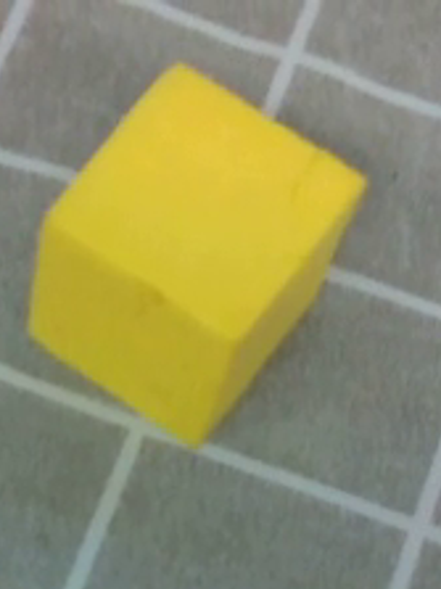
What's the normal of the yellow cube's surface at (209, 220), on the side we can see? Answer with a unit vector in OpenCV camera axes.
(0.17, -0.51, -0.84)
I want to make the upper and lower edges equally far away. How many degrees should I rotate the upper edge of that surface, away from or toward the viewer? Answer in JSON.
{"turn": "toward", "degrees": 34}
